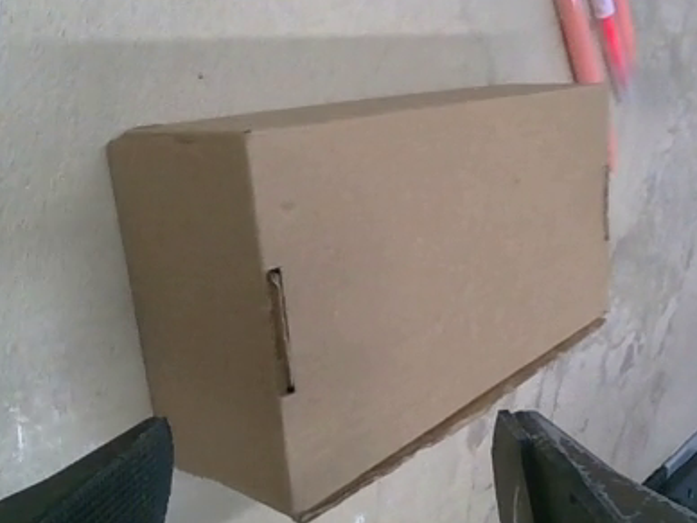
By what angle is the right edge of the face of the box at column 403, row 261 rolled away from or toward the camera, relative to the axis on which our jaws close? 50 deg away from the camera
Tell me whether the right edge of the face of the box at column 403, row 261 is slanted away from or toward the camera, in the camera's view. away from the camera
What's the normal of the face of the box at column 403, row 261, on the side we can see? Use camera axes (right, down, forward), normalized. [0.74, 0.07, -0.67]
